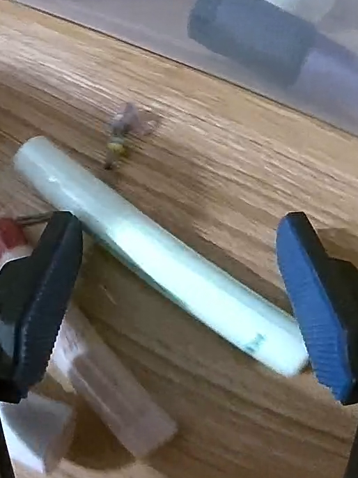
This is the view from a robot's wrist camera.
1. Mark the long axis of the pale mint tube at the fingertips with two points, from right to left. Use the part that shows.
311,363 and 21,145
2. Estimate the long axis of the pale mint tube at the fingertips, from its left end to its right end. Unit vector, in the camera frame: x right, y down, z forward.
x=0.78, y=0.58, z=-0.23
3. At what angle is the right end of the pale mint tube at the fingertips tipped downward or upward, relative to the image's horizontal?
37° downward
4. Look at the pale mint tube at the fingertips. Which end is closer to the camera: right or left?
the right end
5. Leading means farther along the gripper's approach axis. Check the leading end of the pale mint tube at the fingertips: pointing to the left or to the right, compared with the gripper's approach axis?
to the left
